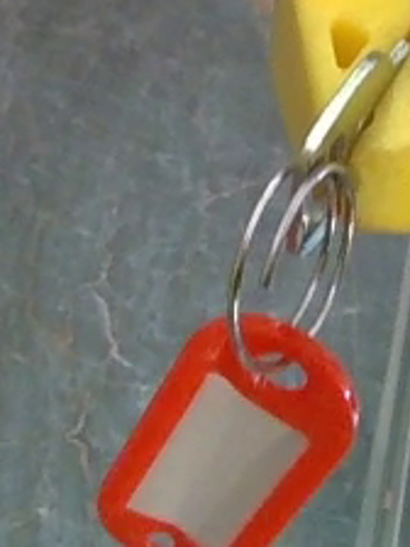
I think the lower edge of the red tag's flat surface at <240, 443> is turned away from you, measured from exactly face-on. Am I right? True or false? true
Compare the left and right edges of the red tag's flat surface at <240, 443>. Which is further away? the left edge
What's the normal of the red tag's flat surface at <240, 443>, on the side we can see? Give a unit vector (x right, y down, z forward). (-0.17, 0.55, -0.82)
